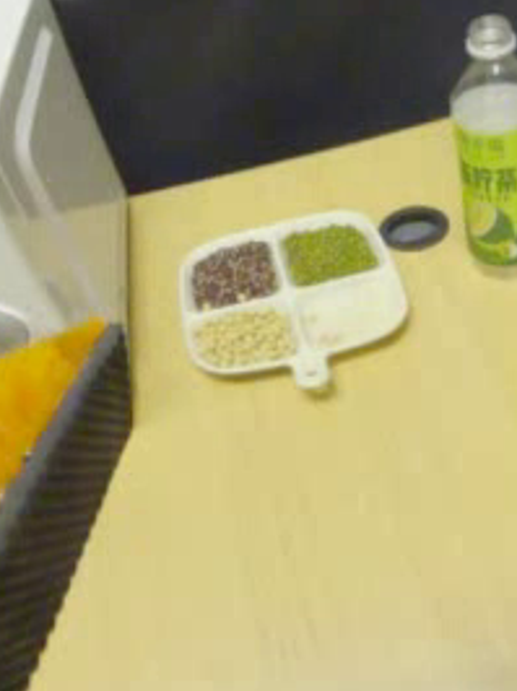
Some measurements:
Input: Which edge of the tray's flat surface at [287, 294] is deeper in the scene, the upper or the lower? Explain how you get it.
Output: Normal (right, down, forward): (-0.25, -0.63, -0.73)
Result: the upper edge
